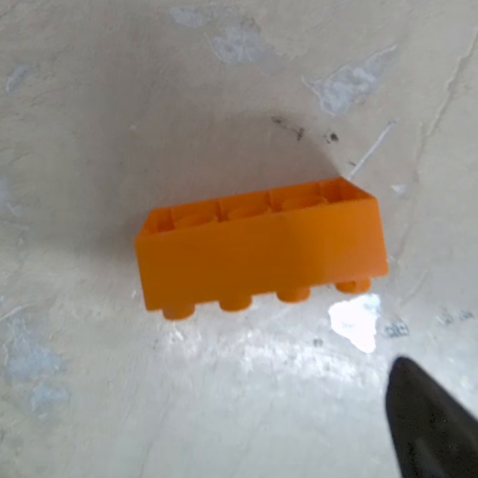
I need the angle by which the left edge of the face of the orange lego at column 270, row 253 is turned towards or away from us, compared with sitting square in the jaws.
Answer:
Away by 5°
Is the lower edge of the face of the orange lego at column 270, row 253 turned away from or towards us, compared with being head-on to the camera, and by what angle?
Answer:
Away by 13°
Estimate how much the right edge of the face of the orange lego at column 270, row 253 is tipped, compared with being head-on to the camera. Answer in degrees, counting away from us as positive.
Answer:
6
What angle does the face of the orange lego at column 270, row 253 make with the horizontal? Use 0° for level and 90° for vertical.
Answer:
4°
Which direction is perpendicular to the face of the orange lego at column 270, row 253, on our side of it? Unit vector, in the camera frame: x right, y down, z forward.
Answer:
x=0.04, y=0.20, z=-0.98
